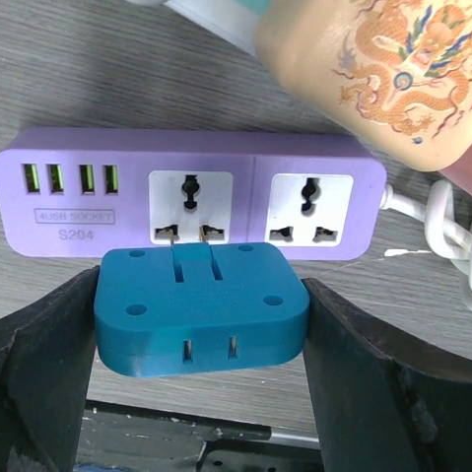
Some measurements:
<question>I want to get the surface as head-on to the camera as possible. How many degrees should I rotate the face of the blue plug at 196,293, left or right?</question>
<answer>Turn it left by 1°.</answer>
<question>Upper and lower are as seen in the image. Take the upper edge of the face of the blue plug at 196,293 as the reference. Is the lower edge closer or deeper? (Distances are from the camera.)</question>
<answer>Closer.</answer>
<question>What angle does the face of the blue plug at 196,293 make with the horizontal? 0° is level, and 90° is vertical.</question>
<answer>90°.</answer>
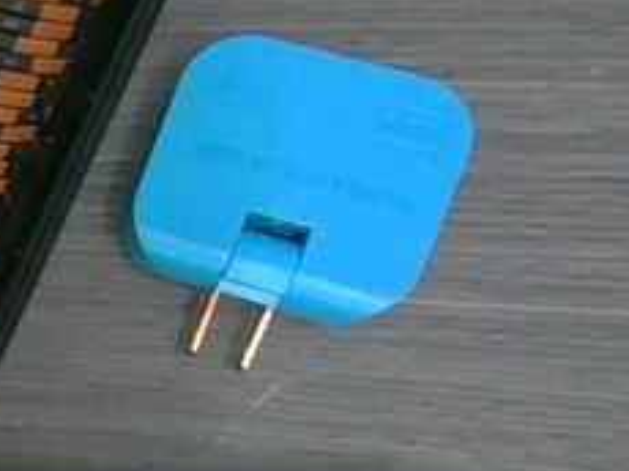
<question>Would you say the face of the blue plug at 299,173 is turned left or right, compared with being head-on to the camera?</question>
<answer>Right.</answer>
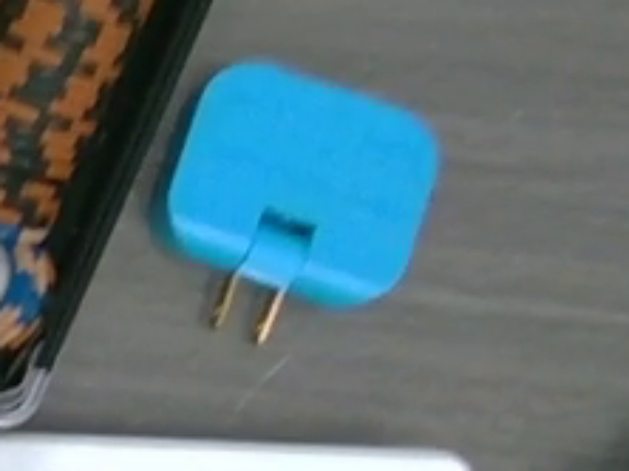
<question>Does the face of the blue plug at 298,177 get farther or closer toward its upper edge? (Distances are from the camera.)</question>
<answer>Farther.</answer>
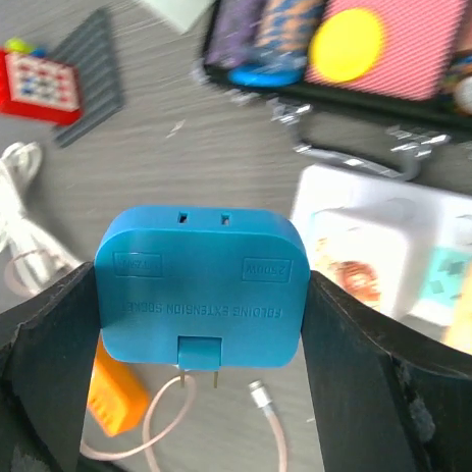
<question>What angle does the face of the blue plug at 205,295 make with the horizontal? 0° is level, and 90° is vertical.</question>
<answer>44°.</answer>
